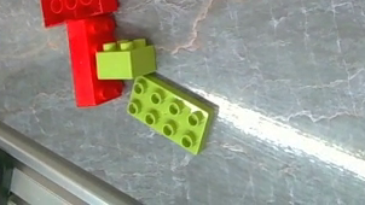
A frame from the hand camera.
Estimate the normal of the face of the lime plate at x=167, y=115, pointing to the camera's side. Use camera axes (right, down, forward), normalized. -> (-0.48, 0.24, -0.84)
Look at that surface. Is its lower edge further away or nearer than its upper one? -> Further away.
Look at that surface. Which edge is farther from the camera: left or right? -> The left edge.
